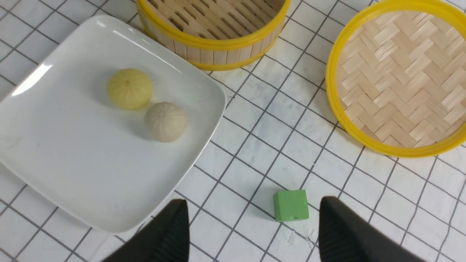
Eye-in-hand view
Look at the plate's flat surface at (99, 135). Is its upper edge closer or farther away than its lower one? farther away
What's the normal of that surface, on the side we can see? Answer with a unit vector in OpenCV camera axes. [0.07, -0.33, -0.94]
